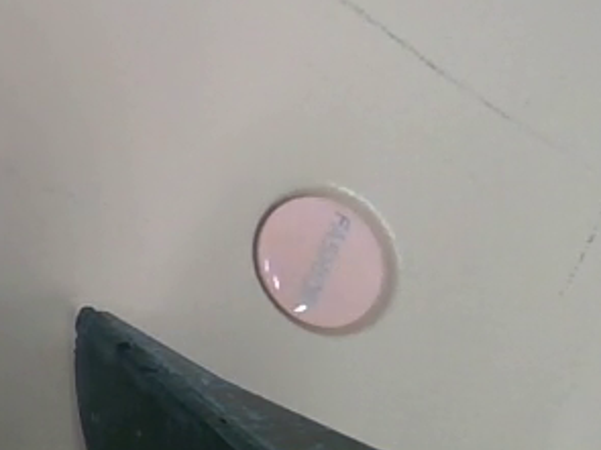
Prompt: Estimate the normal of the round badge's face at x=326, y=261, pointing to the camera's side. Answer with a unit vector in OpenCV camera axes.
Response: (0.56, -0.22, -0.80)

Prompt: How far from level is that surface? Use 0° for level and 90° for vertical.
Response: 1 deg

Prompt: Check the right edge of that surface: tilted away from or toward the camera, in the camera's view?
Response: Away

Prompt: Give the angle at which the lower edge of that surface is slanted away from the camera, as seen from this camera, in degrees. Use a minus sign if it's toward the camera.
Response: -13

